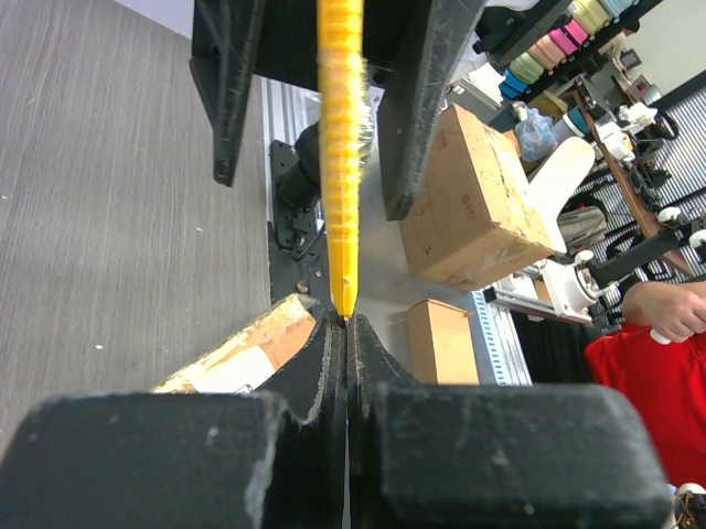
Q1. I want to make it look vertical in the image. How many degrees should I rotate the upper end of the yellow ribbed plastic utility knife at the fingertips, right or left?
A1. Turn it 1 degree right.

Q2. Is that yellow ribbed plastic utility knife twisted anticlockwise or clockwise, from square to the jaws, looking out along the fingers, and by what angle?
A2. 1 degree anticlockwise.

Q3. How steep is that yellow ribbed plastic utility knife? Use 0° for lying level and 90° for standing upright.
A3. 38 degrees.

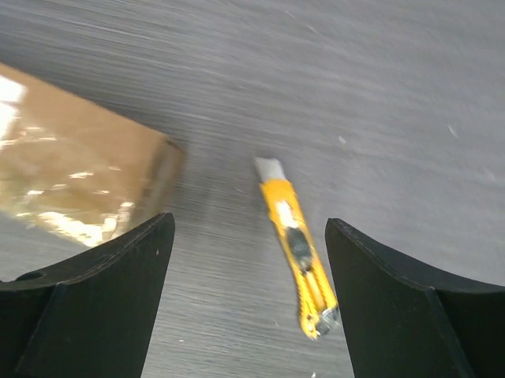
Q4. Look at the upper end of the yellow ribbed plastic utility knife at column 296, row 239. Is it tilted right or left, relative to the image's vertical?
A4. Left.

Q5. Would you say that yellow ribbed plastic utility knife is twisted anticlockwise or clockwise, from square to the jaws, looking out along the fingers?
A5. Anticlockwise.

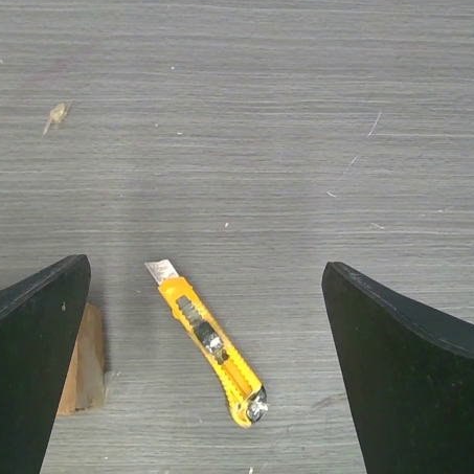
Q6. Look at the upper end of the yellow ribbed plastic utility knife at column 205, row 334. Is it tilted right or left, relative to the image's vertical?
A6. Left.

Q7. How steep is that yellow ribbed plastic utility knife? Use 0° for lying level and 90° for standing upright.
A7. 1 degree.

